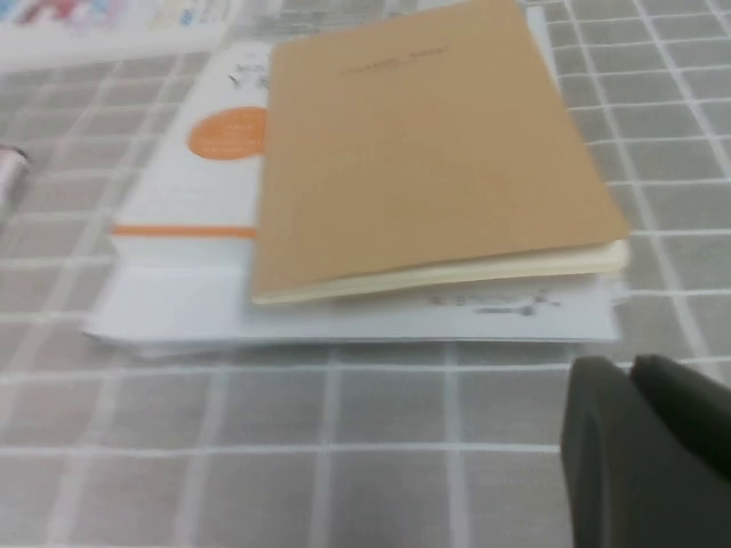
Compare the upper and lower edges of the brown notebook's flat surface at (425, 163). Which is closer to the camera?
The lower edge.

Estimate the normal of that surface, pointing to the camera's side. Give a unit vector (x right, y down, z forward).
[-0.19, -0.68, -0.70]

